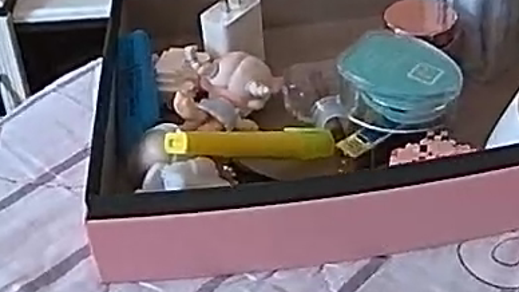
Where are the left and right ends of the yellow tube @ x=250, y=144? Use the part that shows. x=163, y=143 and x=336, y=142
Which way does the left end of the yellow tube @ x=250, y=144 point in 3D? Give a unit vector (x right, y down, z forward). (-0.79, 0.01, -0.62)
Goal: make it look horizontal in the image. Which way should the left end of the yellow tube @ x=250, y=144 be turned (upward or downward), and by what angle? 0°
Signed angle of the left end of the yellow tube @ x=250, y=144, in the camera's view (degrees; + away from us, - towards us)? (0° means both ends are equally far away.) -38
